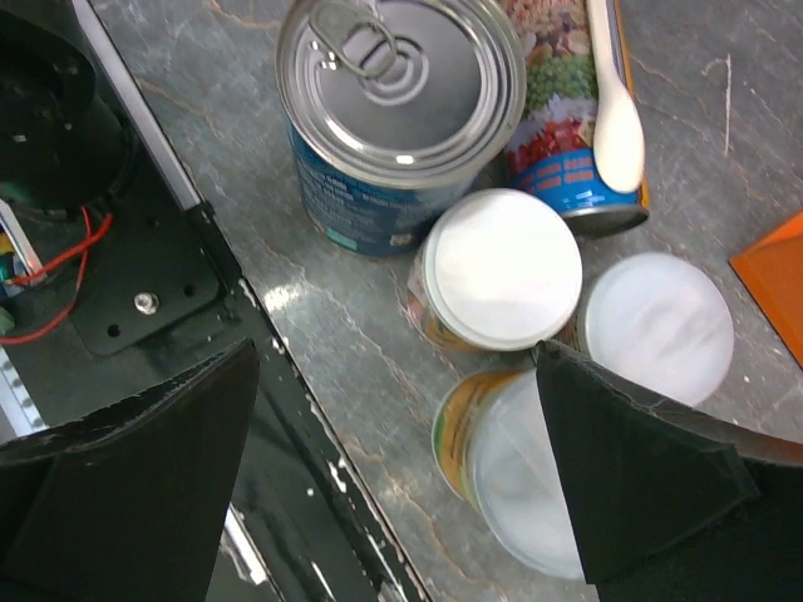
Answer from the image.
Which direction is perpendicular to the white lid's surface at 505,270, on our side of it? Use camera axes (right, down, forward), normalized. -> x=0.08, y=-0.15, z=-0.99
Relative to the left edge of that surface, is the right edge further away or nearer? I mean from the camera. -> Further away.
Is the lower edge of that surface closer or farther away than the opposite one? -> Closer.
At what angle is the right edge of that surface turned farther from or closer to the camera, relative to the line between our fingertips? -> Farther from the camera by 4 deg.
